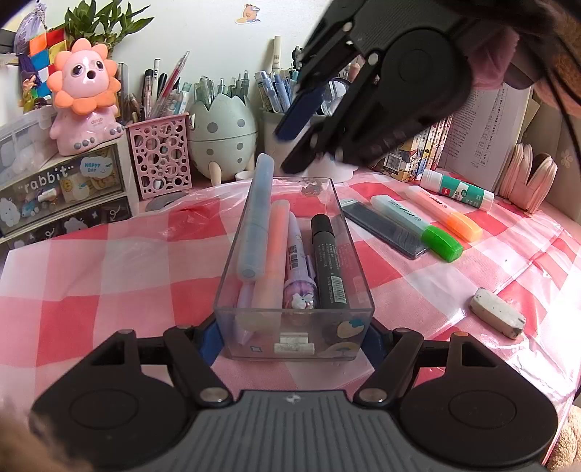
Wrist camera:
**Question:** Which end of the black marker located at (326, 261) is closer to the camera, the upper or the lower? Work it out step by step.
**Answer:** Ends: lower (333, 309); upper (319, 214)
Axis, upper to lower (right, down, forward): x=-0.02, y=0.51, z=-0.86
Result: The lower end

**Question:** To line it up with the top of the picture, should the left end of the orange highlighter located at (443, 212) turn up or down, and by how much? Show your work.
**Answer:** Ends: left (406, 187); right (479, 239)
Result: Turn it 36° down

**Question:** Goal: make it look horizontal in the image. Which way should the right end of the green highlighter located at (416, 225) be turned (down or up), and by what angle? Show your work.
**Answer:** Ends: right (459, 256); left (372, 196)
Result: Turn it 35° up

